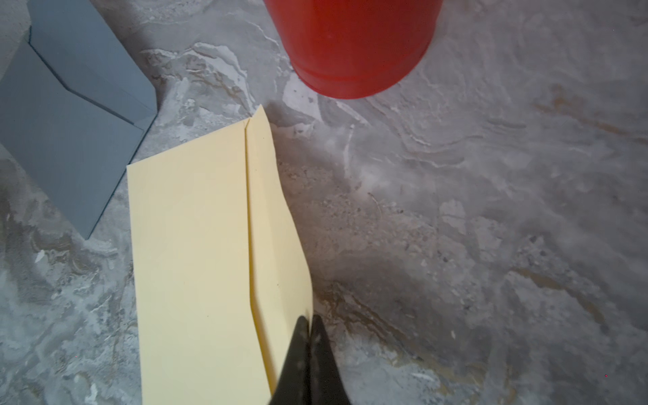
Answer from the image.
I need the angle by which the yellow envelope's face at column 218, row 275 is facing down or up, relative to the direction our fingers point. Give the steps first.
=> Normal (right, down, forward): [-0.24, -0.11, -0.97]
Fingers: [-0.04, -0.46, 0.89]
Result: up by 34°
